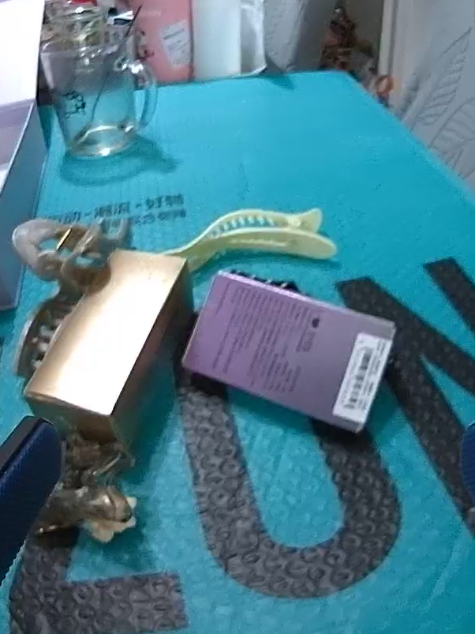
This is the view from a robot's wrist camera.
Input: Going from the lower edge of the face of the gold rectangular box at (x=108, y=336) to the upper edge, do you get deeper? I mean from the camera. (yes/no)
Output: Yes.
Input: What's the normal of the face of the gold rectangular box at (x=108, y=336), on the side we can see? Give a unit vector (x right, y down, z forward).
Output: x=-0.05, y=-0.68, z=-0.73
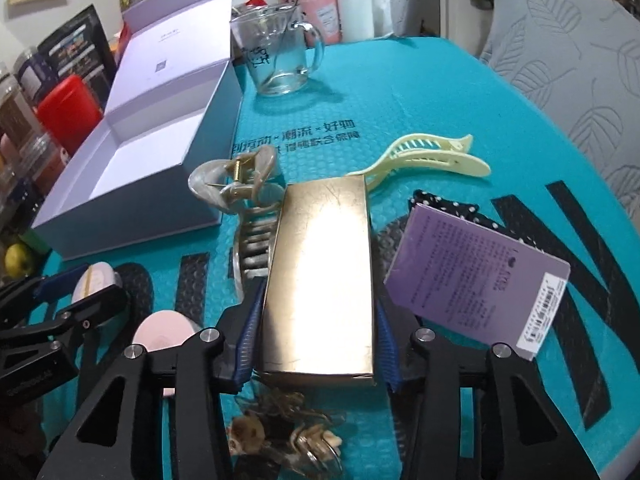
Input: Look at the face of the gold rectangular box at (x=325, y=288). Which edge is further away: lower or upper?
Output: Upper.
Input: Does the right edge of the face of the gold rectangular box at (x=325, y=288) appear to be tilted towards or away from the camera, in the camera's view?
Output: Towards.
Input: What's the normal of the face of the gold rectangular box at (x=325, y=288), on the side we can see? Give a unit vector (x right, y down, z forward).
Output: x=-0.21, y=-0.54, z=-0.81
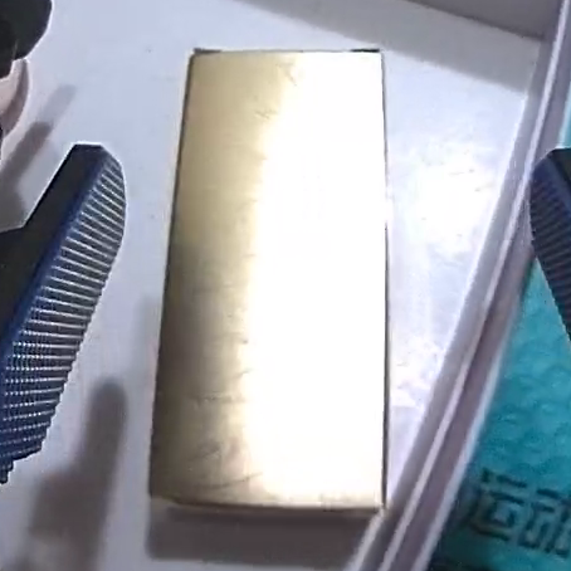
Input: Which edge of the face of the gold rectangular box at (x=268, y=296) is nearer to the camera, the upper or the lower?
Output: Lower.
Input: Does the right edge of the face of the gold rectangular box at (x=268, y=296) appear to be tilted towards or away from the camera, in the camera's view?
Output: Towards.
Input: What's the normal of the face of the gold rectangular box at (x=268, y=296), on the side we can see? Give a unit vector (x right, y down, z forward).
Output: x=-0.12, y=-0.24, z=-0.96
